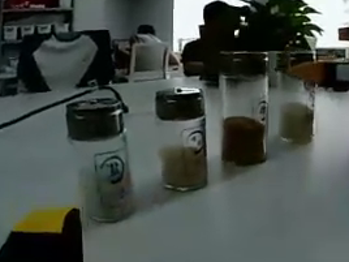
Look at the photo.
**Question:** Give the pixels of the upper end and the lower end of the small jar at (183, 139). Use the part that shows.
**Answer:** (179, 87) and (189, 190)

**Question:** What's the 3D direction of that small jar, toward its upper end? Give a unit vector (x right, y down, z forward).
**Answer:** (-0.09, -0.97, -0.24)

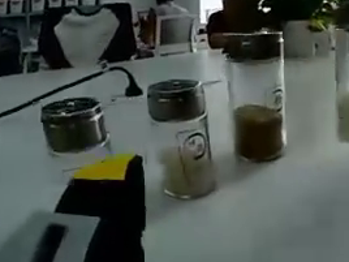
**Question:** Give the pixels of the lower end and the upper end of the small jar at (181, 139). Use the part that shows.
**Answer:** (192, 198) and (175, 79)

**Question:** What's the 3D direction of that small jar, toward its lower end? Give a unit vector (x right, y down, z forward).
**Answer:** (0.10, 0.94, 0.31)

